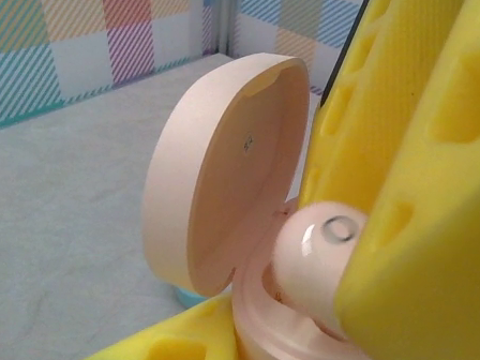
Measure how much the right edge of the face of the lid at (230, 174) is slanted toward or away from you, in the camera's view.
70 degrees away
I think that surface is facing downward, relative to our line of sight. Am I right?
Yes
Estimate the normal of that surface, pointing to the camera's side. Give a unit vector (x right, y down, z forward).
x=0.93, y=0.20, z=-0.32
